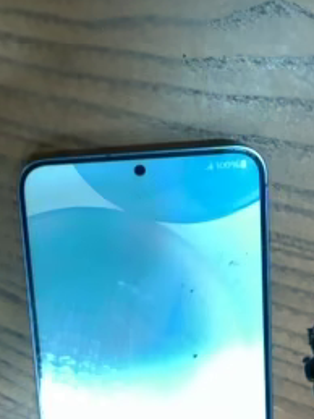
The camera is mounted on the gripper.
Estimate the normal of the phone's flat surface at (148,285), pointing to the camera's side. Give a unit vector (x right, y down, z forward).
x=0.10, y=0.30, z=-0.95
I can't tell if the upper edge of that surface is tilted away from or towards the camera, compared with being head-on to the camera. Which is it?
Towards
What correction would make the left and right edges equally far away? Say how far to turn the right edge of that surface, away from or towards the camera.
Turn it towards the camera by 5 degrees
